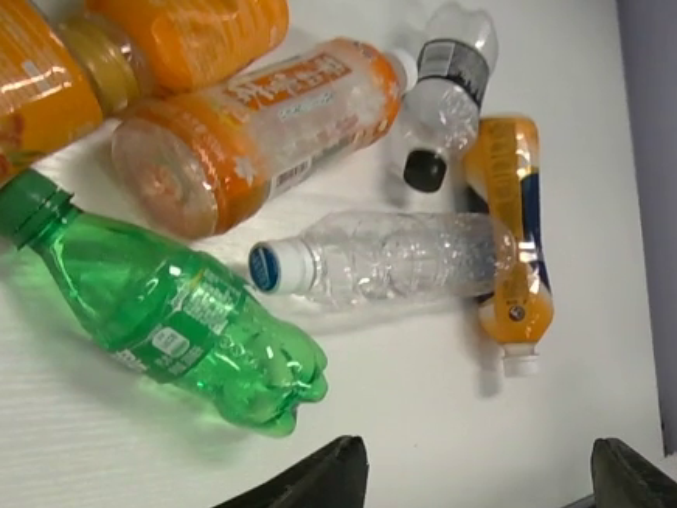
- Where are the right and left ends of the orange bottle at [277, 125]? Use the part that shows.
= [413, 58] and [135, 196]
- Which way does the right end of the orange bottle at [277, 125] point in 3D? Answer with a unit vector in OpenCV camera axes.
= (0.61, -0.48, 0.63)
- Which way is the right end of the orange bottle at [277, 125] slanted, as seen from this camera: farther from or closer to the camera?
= farther from the camera
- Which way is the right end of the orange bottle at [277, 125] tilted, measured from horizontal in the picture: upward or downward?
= upward
